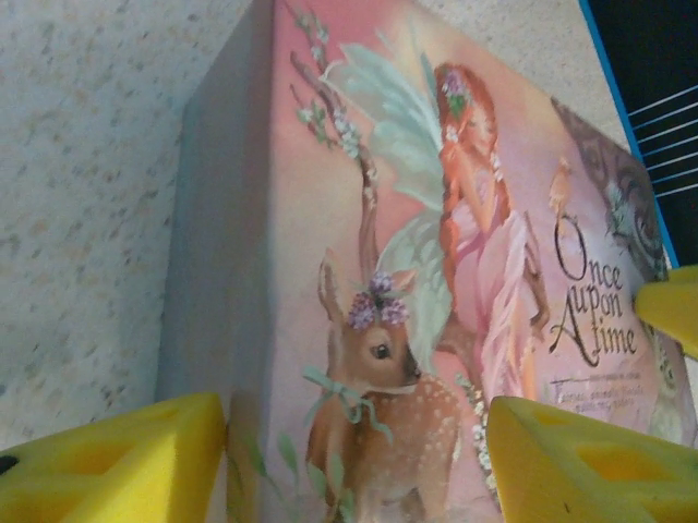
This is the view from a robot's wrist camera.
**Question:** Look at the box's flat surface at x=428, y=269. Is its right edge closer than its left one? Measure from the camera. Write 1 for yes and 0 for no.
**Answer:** 0

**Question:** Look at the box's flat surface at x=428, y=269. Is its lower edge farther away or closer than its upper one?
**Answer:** closer

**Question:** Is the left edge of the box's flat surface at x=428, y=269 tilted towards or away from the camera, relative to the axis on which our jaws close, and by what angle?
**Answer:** 39° towards the camera

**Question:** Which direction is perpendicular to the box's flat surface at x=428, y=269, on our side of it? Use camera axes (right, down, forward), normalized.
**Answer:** x=0.61, y=-0.19, z=-0.77

